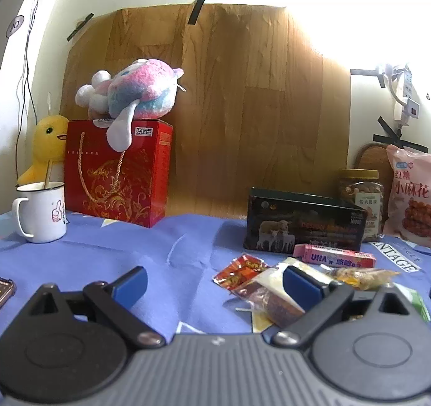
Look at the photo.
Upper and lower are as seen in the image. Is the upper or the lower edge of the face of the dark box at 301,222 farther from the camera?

Lower.

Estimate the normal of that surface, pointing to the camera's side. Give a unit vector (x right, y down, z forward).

[-0.14, 0.14, -0.98]

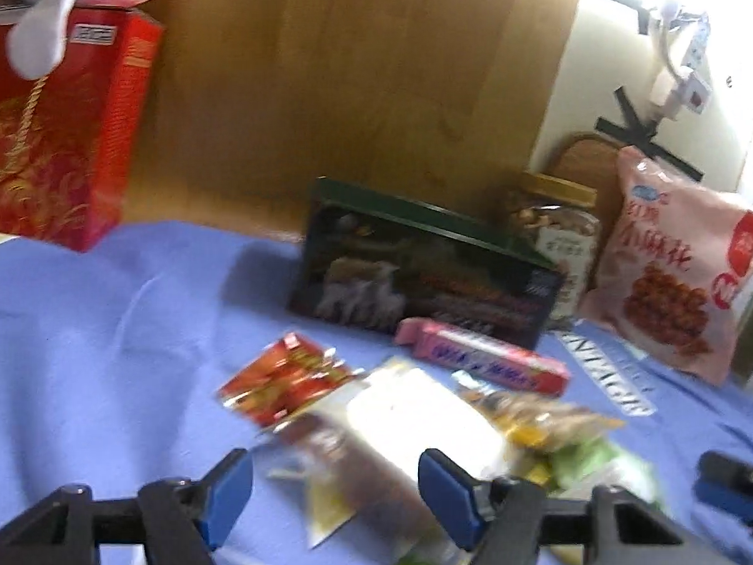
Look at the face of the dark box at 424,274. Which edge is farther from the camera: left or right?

Right.

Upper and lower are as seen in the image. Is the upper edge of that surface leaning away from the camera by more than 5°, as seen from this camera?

No.

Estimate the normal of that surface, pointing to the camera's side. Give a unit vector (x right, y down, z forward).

[0.14, 0.33, -0.93]

